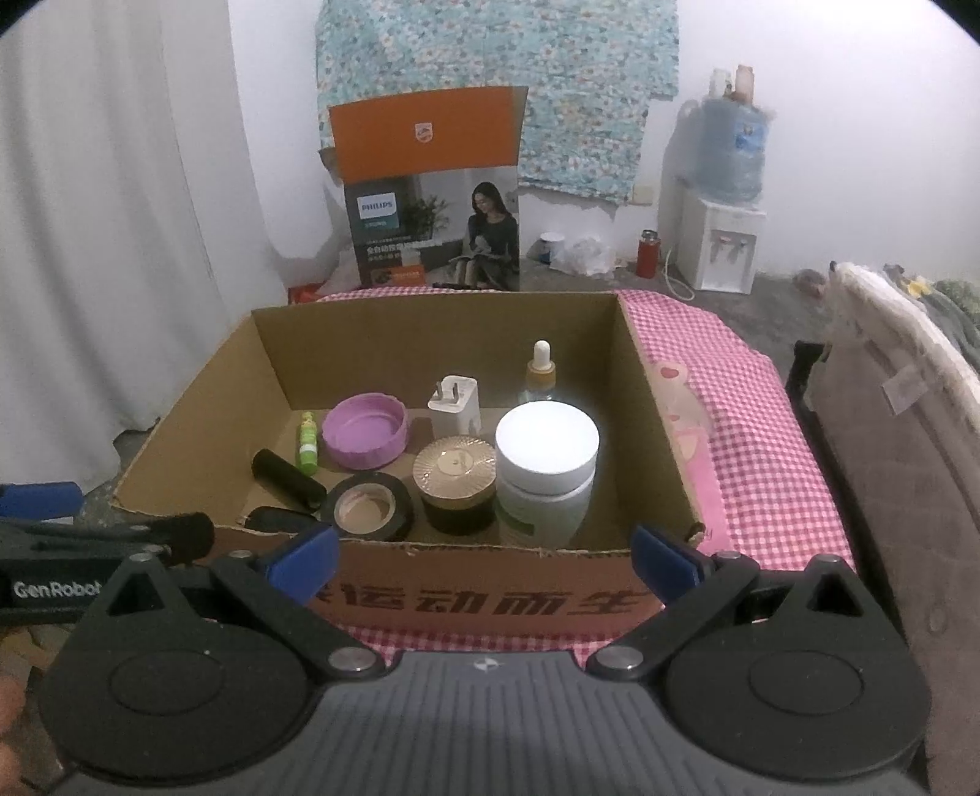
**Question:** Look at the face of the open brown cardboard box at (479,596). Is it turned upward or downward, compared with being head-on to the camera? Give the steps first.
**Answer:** Normal (right, down, forward): (-0.05, 0.66, -0.75)
Result: down

